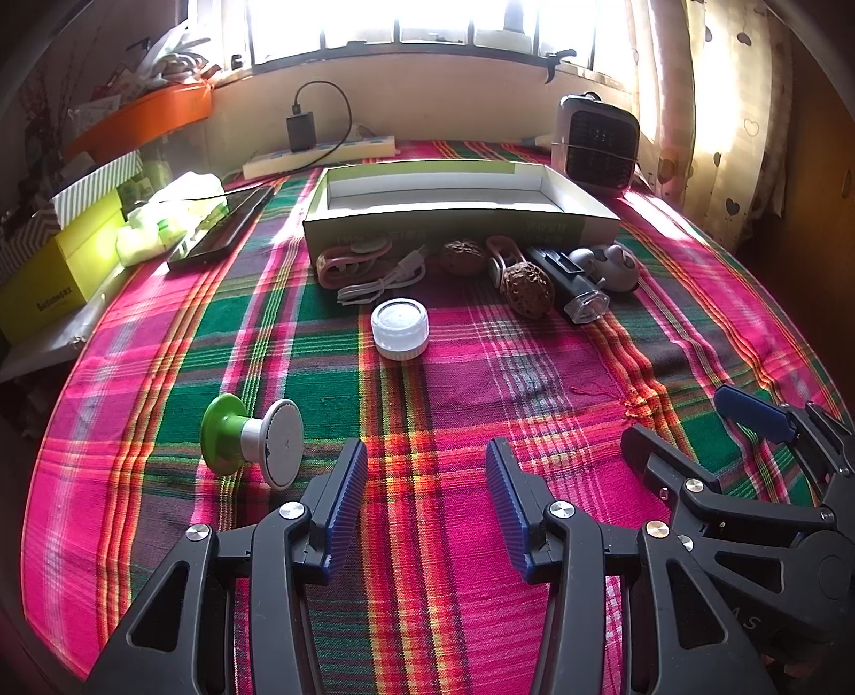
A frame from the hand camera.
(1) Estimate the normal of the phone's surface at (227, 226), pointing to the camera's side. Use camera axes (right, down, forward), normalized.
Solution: (-0.03, -0.63, -0.77)
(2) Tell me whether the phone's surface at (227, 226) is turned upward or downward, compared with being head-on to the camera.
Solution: Up.
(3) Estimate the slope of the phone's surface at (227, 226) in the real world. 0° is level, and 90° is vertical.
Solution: 5 degrees.
